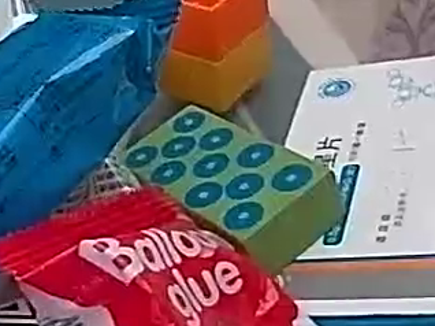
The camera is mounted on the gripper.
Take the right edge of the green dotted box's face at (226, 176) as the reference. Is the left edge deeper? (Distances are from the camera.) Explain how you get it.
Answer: Normal (right, down, forward): x=-0.30, y=-0.77, z=-0.56
Result: Yes
